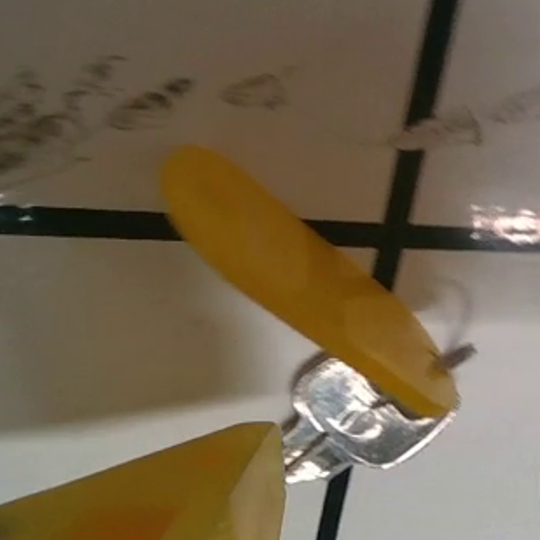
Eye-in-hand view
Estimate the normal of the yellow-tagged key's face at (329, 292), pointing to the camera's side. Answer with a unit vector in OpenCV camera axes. (0.69, -0.54, -0.49)
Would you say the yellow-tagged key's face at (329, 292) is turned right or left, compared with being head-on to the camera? Right
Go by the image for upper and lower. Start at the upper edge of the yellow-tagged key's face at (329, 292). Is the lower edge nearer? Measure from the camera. Yes
